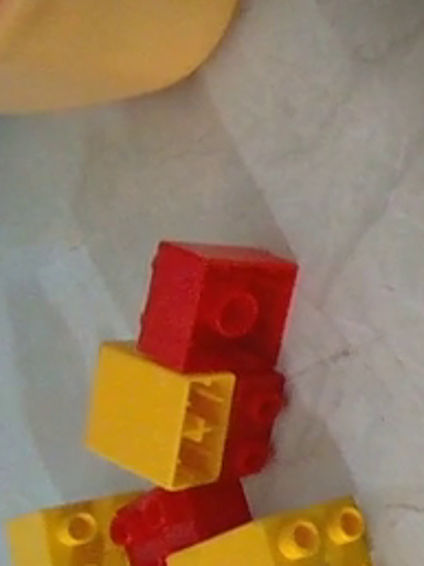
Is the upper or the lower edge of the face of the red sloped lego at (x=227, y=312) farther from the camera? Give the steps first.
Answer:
Normal (right, down, forward): [0.58, 0.28, -0.77]
Result: the lower edge
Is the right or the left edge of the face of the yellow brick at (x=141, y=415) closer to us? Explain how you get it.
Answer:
Normal (right, down, forward): [-0.78, -0.02, -0.62]
Result: the right edge
